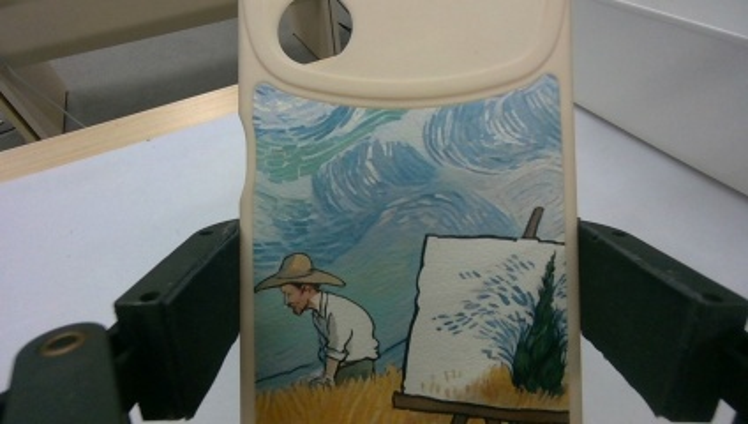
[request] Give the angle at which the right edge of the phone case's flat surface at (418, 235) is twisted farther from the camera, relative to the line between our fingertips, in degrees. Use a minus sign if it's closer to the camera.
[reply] 1
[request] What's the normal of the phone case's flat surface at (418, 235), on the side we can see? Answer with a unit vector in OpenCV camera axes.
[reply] x=0.02, y=-0.02, z=-1.00
